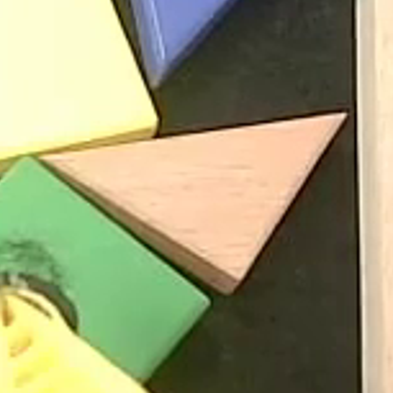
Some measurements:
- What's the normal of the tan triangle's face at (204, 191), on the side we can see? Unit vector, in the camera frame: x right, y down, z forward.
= (0.32, -0.41, -0.86)
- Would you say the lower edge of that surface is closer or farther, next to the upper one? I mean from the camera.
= closer
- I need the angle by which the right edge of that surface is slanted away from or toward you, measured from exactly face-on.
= 21 degrees away from me
